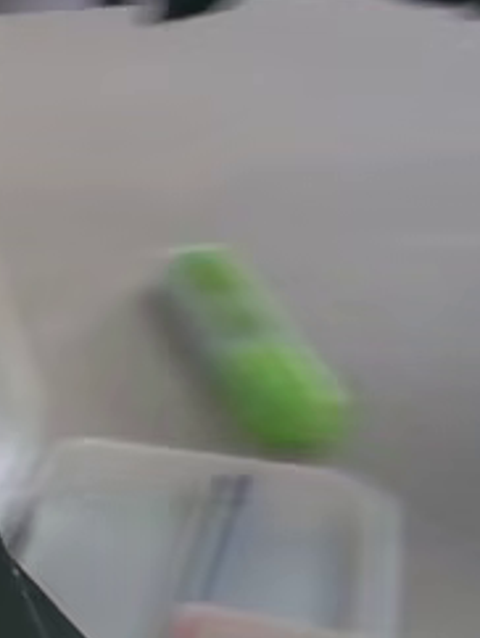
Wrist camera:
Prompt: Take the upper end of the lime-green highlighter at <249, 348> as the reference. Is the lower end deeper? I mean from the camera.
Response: no

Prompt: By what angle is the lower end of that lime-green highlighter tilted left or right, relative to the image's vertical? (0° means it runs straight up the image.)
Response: 36 deg right

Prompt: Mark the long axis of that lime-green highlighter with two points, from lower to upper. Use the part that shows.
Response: <324, 451> and <177, 250>

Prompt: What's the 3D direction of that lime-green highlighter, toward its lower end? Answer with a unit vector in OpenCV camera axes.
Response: x=0.31, y=0.46, z=-0.83

